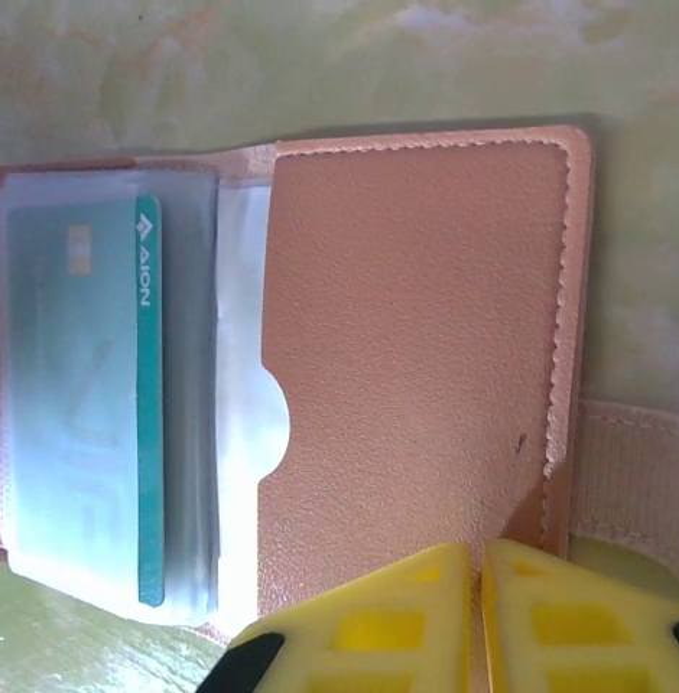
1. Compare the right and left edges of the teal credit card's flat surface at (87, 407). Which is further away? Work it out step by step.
Normal (right, down, forward): [-0.61, 0.05, -0.79]
Result: The left edge
